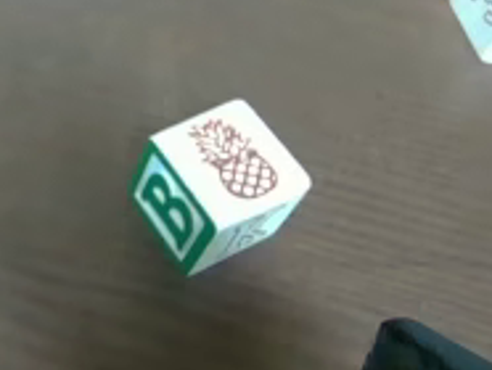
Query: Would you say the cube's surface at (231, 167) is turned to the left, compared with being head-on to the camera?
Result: no
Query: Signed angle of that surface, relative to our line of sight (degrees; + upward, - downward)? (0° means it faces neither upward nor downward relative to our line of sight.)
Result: 32
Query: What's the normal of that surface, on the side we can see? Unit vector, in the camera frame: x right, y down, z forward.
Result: [0.31, -0.49, -0.82]
